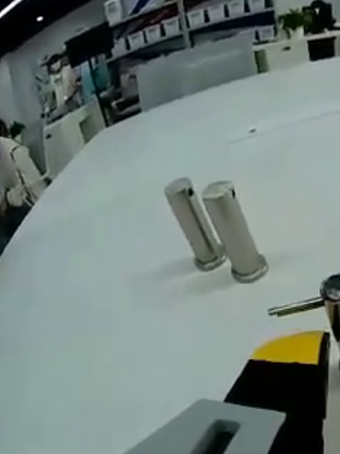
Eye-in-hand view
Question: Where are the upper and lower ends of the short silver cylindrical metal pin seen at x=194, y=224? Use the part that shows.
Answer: x=175, y=180 and x=215, y=267

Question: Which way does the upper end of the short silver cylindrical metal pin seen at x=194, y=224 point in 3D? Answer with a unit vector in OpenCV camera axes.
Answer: (-0.41, -0.78, -0.47)

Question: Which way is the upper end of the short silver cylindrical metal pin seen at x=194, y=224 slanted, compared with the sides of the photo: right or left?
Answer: left

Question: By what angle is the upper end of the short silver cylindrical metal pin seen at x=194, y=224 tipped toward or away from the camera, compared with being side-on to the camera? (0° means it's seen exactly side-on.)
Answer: toward the camera by 30 degrees

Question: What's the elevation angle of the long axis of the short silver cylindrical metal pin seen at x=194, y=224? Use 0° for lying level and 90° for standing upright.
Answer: 90 degrees

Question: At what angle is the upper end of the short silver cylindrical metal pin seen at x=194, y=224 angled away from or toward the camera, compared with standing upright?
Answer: 0 degrees

